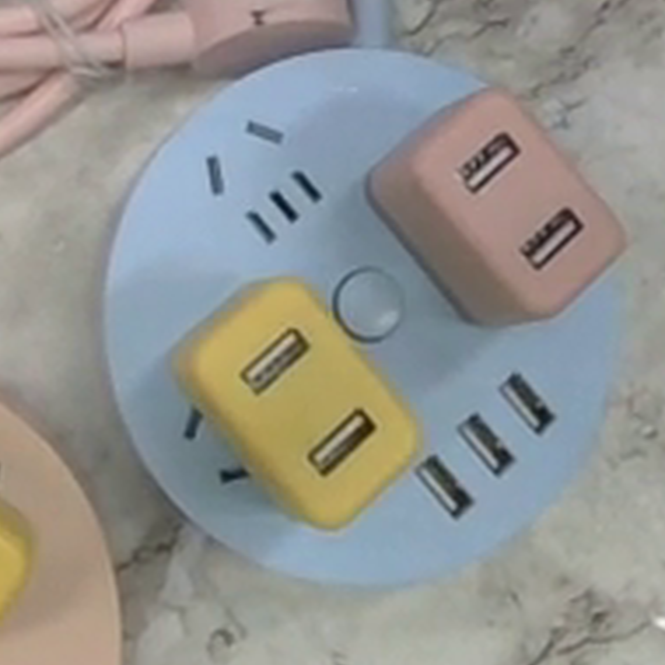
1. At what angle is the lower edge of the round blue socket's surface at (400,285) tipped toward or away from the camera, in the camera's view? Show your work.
Normal (right, down, forward): [0.18, -0.02, -0.98]
Result: toward by 3 degrees
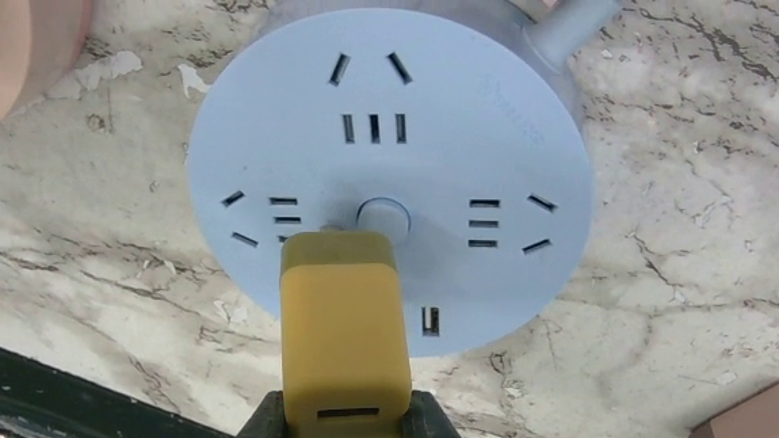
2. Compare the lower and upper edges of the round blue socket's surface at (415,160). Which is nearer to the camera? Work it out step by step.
Normal (right, down, forward): [-0.13, 0.57, -0.81]
Result: upper
